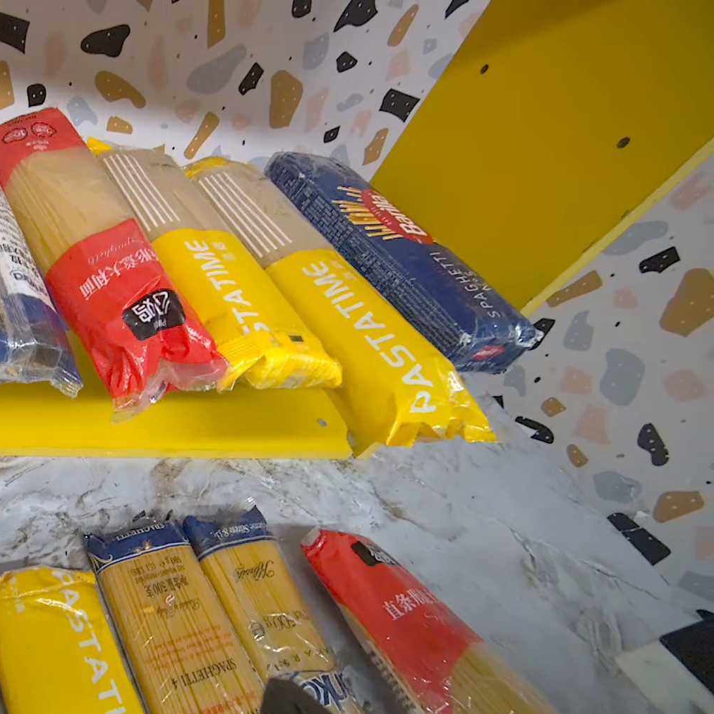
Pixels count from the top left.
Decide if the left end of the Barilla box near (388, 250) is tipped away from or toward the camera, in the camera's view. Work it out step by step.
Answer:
Ends: left (277, 150); right (514, 363)
Axis, right to left (right, down, forward): [-0.52, -0.68, 0.51]
Result: away
